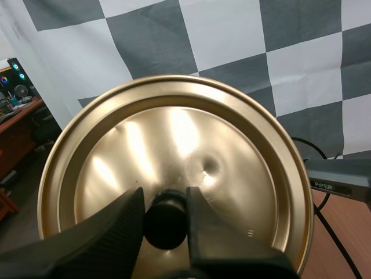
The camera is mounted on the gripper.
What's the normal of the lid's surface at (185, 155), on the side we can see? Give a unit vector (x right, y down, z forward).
x=-0.06, y=-0.06, z=-1.00
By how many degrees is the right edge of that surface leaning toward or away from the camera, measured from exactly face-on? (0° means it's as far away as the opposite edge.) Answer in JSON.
{"direction": "toward", "degrees": 3}
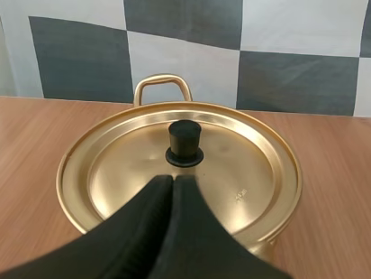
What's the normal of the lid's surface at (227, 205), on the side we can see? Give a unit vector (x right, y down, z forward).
x=0.02, y=-0.84, z=-0.54
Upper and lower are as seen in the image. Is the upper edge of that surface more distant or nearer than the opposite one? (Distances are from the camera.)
more distant
